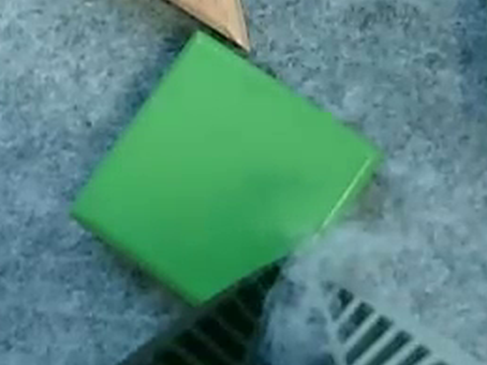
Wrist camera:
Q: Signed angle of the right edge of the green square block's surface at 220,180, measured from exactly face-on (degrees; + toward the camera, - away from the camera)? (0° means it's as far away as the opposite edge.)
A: 11
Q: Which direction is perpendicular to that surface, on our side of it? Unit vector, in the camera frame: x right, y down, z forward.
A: x=-0.16, y=-0.07, z=-0.98
